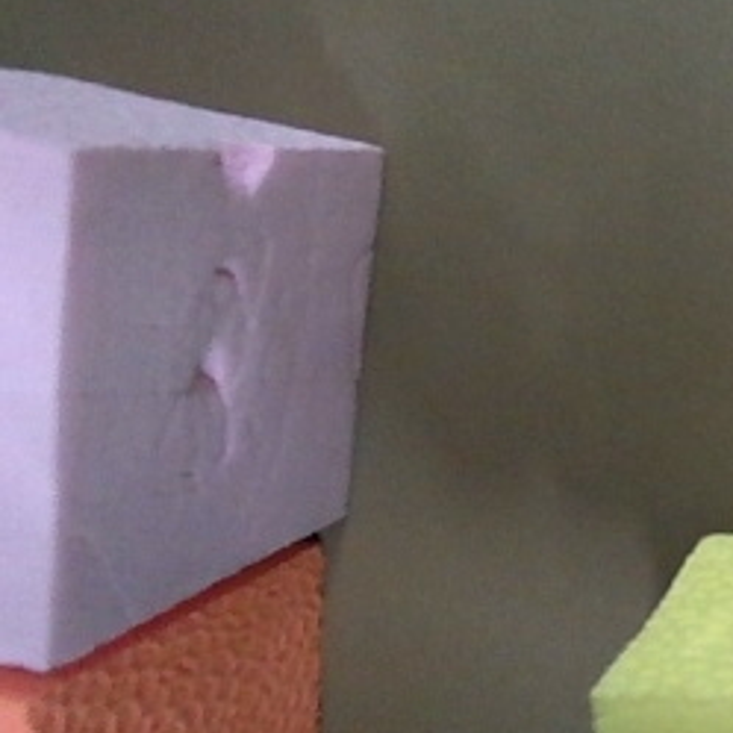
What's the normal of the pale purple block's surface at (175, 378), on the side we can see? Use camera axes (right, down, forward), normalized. x=0.85, y=0.20, z=-0.49
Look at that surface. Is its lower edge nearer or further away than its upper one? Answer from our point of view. further away
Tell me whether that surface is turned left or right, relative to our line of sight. right
